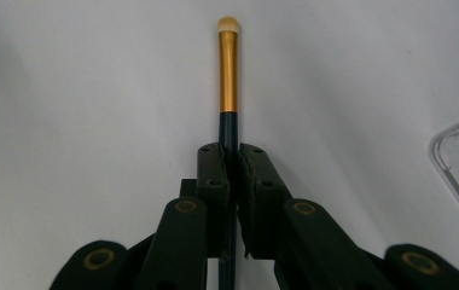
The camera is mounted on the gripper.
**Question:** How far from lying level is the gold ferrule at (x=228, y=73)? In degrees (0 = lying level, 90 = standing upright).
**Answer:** 1°

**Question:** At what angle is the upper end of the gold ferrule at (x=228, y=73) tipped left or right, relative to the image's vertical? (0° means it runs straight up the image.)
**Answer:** 0°

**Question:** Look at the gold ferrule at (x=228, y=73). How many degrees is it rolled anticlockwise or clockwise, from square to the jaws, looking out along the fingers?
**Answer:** 0°

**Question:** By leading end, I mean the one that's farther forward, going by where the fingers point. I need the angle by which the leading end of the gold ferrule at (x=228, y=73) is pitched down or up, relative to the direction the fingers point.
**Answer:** Up by 67°

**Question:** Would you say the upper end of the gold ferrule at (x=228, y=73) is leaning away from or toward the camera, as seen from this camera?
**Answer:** Away

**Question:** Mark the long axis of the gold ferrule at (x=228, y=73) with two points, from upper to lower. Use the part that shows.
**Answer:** (x=227, y=31) and (x=228, y=111)

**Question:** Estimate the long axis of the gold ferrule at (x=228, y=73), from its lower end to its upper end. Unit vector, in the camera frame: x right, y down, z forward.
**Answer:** x=0.00, y=-1.00, z=0.09

